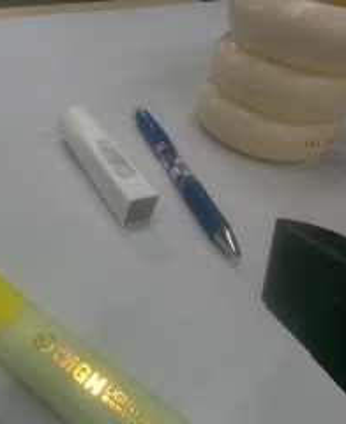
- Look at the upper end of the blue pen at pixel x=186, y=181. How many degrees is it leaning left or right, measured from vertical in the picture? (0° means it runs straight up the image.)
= left by 34 degrees
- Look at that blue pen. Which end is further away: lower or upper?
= the upper end
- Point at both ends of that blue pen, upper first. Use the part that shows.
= x=137, y=108 and x=237, y=258
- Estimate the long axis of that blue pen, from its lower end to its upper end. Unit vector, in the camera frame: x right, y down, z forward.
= x=-0.37, y=-0.68, z=0.63
